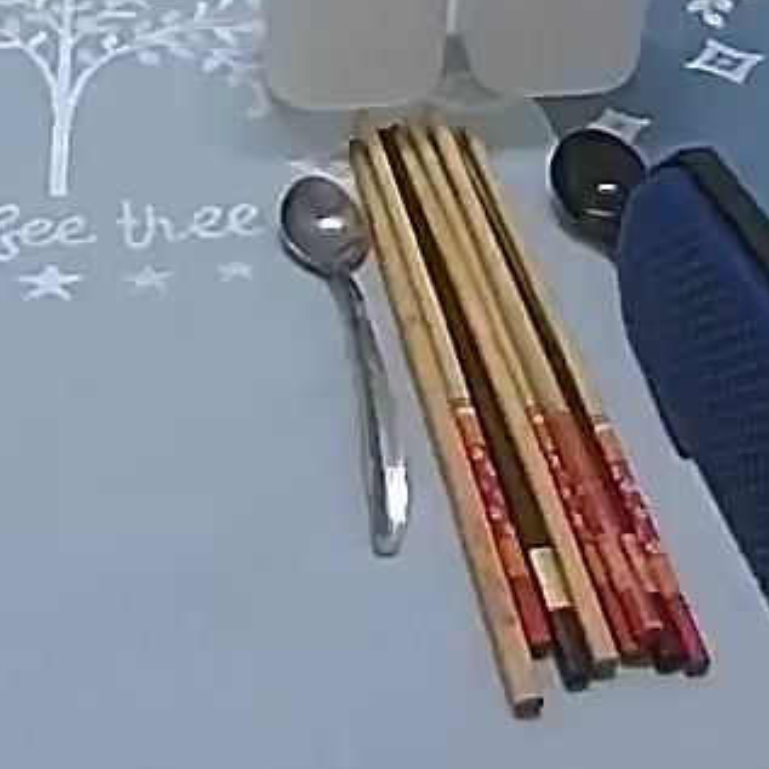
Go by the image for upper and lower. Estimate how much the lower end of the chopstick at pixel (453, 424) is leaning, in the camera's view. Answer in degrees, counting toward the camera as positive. 44
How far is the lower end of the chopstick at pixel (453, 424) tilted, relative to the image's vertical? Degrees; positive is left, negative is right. -17
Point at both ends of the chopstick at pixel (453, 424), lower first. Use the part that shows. (538, 714) and (360, 133)
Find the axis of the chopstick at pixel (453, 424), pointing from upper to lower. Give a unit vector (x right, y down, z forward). [0.19, 0.69, -0.70]
